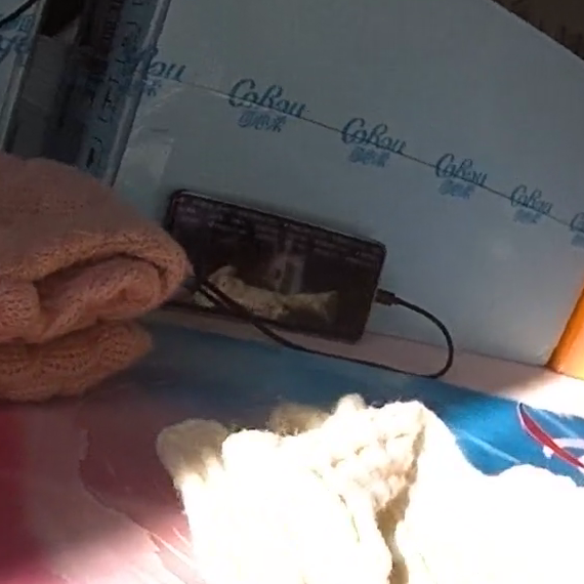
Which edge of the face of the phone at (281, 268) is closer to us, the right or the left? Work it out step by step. Normal (right, down, forward): x=0.46, y=0.15, z=-0.88
Result: The left edge.
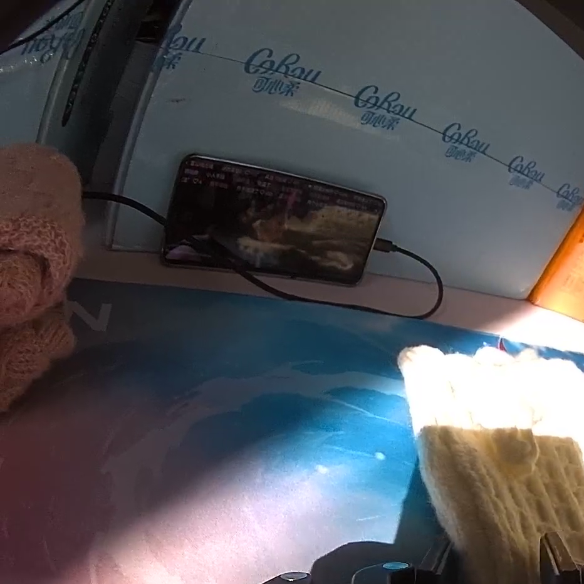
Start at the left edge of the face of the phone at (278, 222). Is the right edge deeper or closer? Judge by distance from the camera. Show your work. Normal (right, down, forward): x=0.32, y=0.25, z=-0.91
Result: Deeper.
